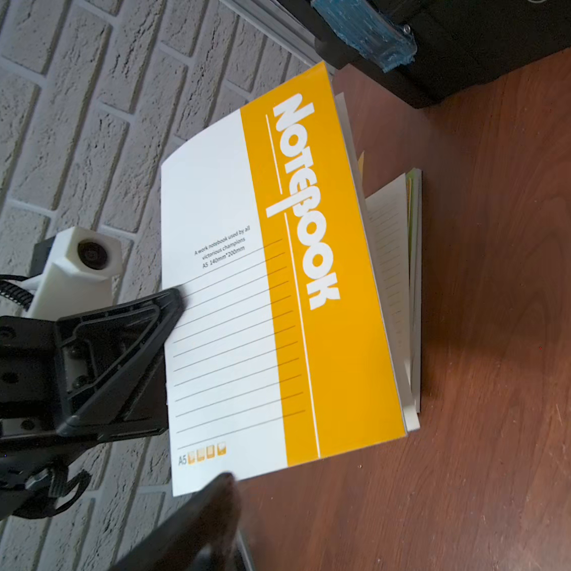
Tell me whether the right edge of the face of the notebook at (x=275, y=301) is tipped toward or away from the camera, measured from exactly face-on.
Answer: Toward the camera.
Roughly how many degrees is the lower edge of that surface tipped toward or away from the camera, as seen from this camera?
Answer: 14 deg toward the camera.
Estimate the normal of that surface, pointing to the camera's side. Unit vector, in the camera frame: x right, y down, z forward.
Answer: (-0.64, -0.21, -0.74)
